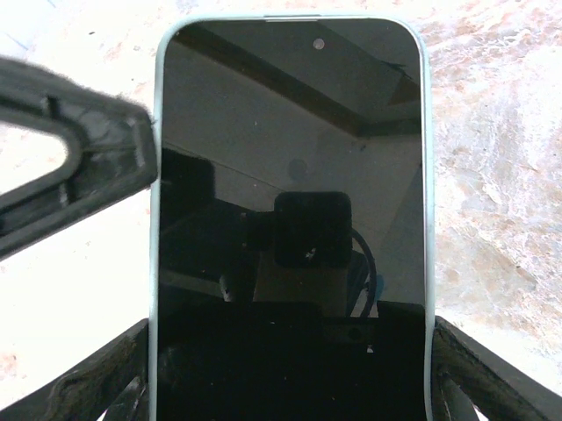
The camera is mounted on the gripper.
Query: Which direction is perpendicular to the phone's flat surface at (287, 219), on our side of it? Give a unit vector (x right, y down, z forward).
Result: [-0.03, -0.06, -1.00]
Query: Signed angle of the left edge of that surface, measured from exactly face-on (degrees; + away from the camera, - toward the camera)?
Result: 0
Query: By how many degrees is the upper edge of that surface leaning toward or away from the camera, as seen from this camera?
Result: 2 degrees away.
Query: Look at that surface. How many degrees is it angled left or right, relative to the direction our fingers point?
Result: 0 degrees.
